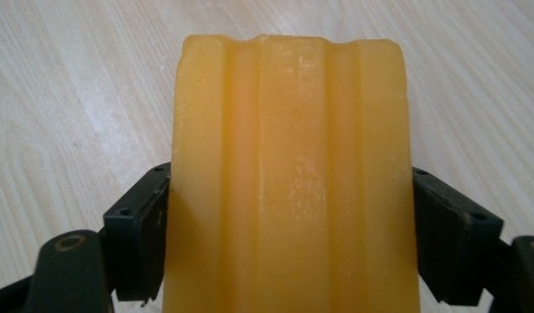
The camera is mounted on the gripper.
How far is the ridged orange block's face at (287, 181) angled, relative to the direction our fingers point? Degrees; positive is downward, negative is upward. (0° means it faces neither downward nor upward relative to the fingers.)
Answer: -26
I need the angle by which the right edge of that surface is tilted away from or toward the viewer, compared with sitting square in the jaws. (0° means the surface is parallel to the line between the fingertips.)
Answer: 1° toward
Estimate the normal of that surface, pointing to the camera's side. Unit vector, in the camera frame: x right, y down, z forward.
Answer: x=0.03, y=-0.14, z=-0.99
